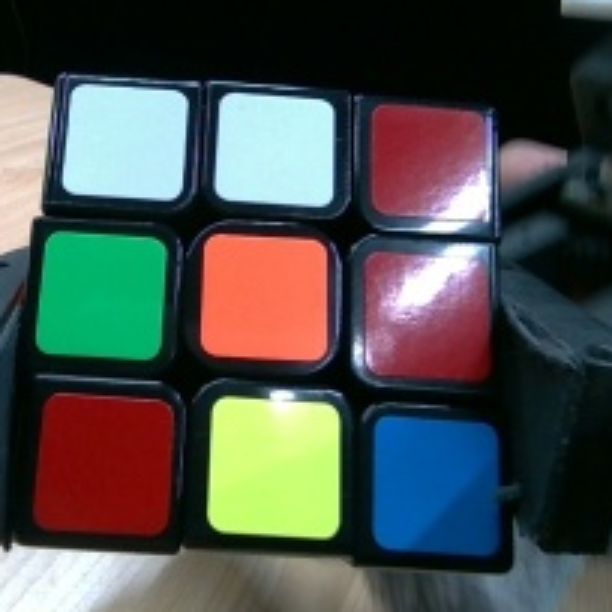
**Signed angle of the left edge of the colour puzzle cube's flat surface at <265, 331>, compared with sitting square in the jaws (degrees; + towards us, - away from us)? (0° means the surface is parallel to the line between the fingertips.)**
-2

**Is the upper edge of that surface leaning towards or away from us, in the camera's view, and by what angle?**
8 degrees away

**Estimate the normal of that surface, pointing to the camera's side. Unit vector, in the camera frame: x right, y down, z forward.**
x=0.16, y=-0.17, z=-0.97

